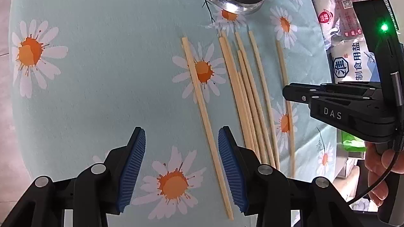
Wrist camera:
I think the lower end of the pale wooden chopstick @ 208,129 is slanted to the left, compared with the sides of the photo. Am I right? Nope
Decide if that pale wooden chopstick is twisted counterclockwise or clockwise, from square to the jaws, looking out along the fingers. Counterclockwise
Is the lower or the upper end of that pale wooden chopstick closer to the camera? The upper end
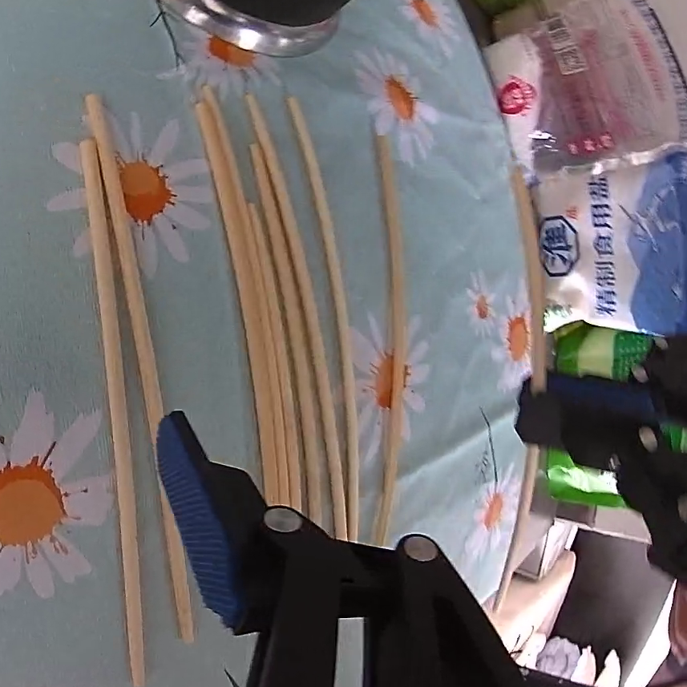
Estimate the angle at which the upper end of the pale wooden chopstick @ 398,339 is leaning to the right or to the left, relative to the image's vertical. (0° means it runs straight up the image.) 0 degrees
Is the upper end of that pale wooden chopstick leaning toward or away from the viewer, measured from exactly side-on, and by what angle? 1 degree toward the viewer
